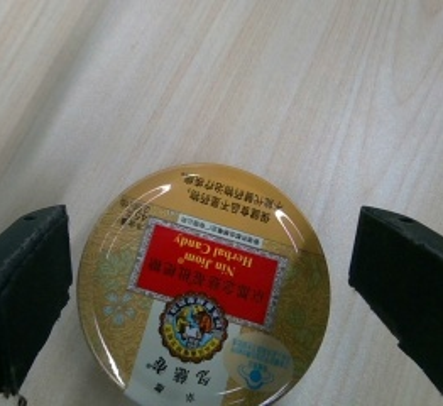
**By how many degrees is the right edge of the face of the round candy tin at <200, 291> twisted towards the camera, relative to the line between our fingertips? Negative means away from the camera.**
-3

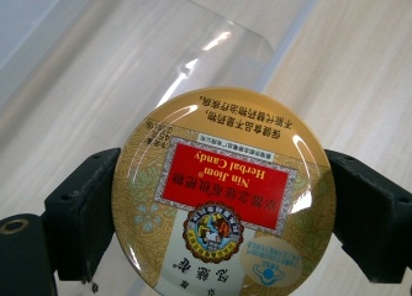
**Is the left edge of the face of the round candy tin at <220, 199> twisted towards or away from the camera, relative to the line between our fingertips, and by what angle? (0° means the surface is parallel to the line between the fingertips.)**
0°

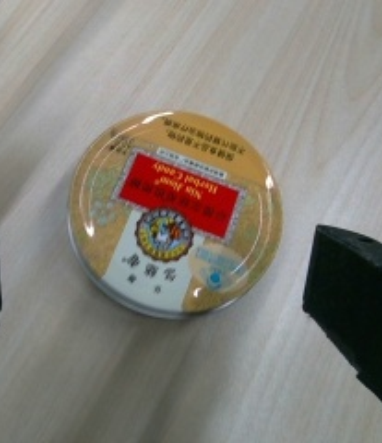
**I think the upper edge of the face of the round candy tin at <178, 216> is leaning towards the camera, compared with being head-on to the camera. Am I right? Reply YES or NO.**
NO

